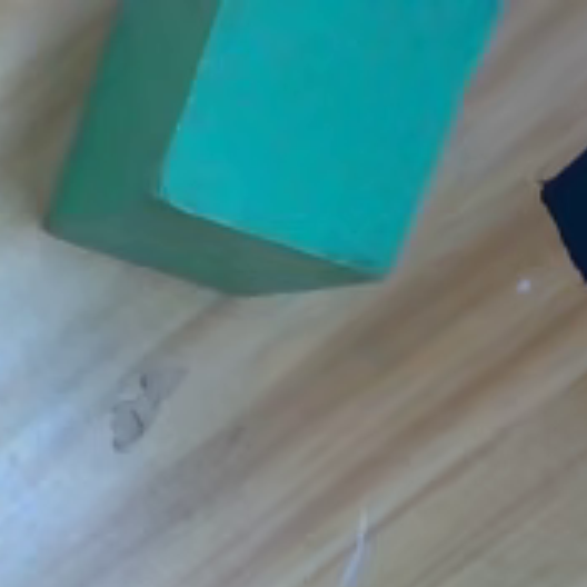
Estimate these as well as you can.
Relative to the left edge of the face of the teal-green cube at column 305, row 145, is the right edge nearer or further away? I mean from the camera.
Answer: further away
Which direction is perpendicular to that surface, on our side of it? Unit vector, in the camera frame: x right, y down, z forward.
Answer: (0.51, -0.02, -0.86)
